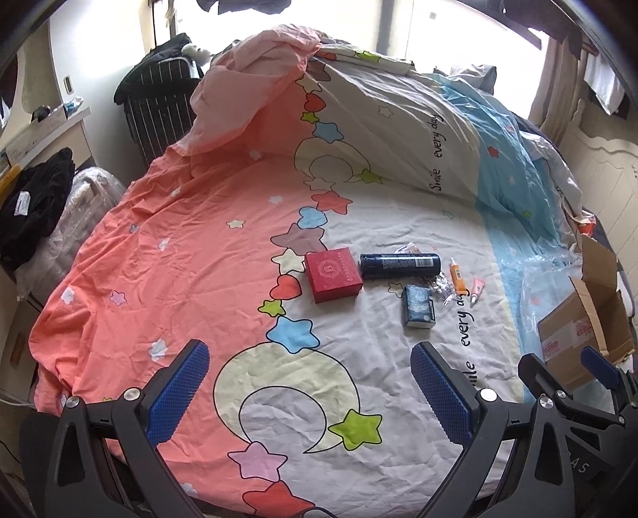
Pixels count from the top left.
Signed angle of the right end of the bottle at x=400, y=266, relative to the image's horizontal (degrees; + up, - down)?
3

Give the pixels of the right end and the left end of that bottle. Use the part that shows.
x=440, y=264 and x=360, y=268

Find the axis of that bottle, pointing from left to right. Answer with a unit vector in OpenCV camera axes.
x=1.00, y=-0.05, z=-0.02

